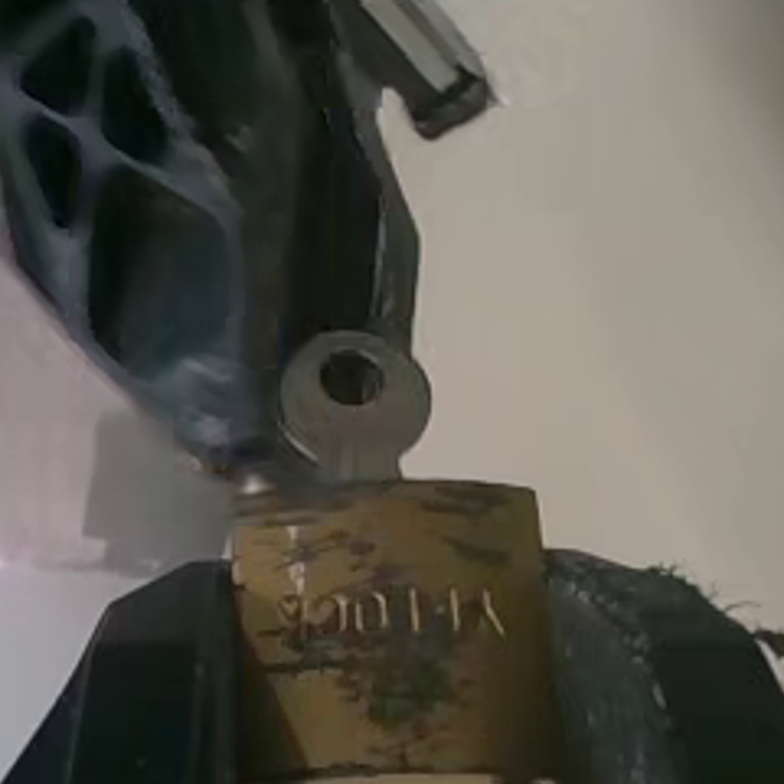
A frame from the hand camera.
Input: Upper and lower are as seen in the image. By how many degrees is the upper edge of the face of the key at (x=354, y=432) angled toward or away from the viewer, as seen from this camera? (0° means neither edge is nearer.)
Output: 9° away from the viewer
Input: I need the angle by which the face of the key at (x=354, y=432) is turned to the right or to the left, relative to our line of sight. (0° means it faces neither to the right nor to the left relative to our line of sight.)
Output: 11° to the right
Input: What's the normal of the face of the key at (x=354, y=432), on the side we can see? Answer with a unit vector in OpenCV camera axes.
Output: (0.22, -0.18, -0.96)
